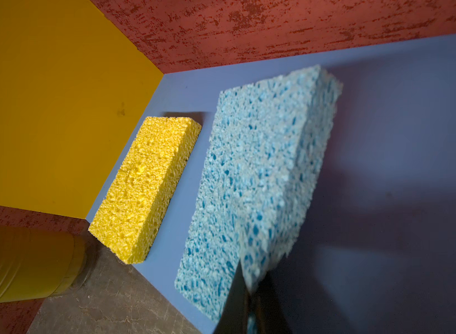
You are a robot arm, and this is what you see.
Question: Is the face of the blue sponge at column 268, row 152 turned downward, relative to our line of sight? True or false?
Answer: false

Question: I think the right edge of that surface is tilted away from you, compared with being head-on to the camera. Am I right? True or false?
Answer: false

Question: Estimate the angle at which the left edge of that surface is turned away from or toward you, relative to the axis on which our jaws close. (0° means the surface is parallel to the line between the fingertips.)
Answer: 52° away from me

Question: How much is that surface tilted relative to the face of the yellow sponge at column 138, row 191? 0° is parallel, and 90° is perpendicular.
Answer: 26°

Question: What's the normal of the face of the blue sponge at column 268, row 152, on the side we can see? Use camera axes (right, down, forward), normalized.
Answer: x=-0.84, y=-0.18, z=-0.51

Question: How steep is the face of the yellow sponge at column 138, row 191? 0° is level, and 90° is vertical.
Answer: 1°

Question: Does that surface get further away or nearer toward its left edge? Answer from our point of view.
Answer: further away

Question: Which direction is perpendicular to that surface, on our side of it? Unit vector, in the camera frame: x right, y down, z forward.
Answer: x=-0.53, y=-0.37, z=-0.76

